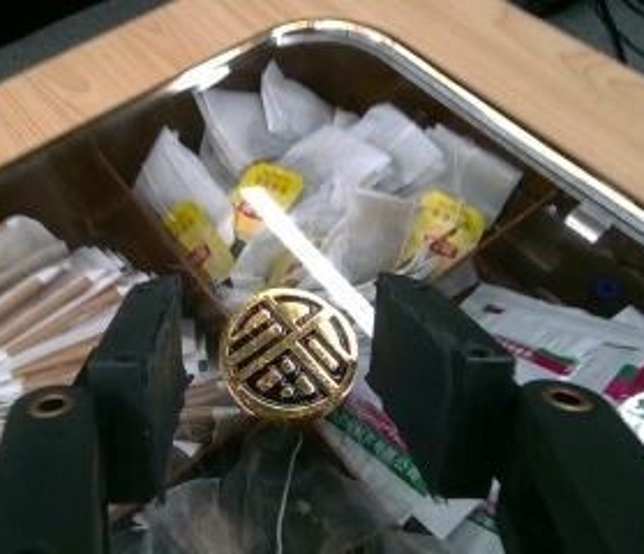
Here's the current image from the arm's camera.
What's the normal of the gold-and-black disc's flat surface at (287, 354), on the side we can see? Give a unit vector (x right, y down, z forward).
[0.05, -0.38, -0.93]
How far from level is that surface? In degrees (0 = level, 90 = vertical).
8°
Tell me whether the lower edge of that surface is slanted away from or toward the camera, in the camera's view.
Toward
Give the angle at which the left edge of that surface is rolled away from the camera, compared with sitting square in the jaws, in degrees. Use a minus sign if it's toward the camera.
7
